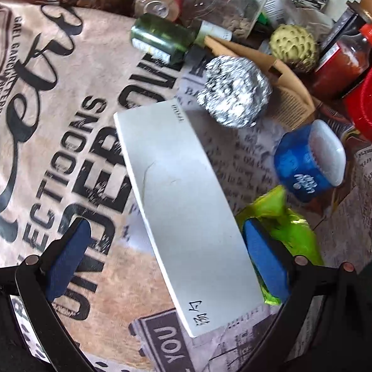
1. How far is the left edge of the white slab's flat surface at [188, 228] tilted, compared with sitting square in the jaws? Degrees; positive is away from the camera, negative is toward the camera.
-4
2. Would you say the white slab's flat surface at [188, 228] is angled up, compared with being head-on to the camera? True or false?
true
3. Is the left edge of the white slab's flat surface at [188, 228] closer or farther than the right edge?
closer
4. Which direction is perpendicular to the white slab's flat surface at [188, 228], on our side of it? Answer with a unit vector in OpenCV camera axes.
x=0.17, y=-0.38, z=-0.91
